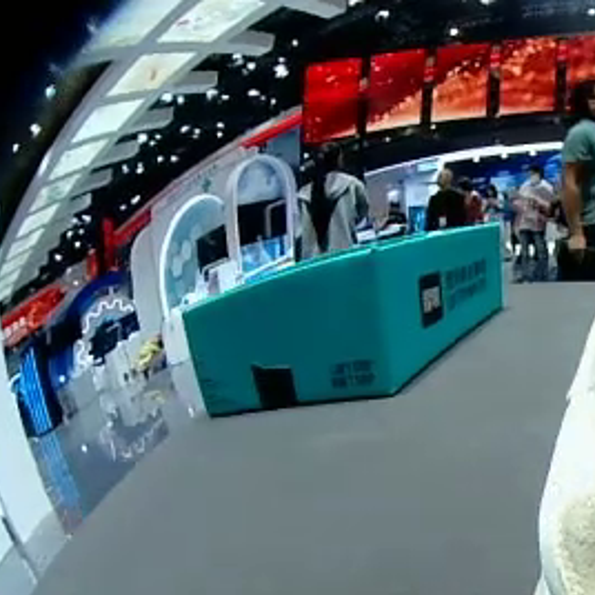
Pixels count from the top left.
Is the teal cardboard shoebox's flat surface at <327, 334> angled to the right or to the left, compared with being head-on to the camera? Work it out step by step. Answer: Normal (right, down, forward): (-0.61, 0.22, -0.76)
Result: left
